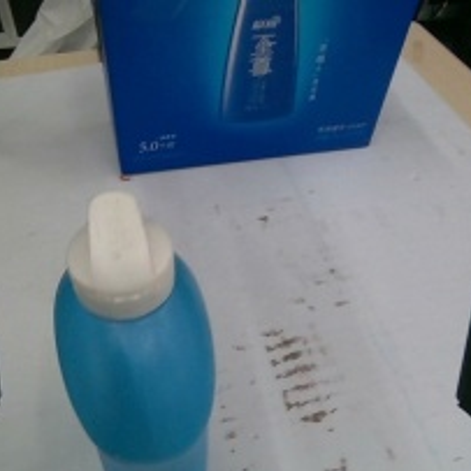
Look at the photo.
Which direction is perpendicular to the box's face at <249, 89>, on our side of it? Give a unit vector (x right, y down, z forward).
x=0.23, y=0.71, z=-0.66
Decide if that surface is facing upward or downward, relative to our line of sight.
Downward.
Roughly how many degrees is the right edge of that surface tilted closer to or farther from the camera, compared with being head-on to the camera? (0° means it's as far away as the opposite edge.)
17 deg farther from the camera.
